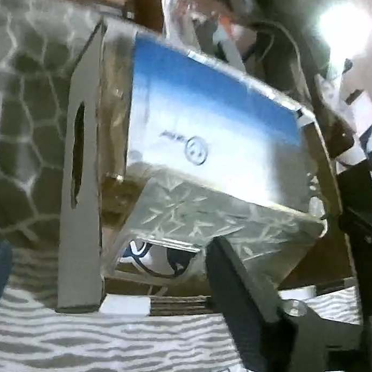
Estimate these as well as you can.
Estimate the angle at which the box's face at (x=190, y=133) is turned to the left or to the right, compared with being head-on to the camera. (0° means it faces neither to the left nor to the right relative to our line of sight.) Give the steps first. Normal (right, down, forward): [0.60, -0.20, -0.78]
Result: 40° to the right
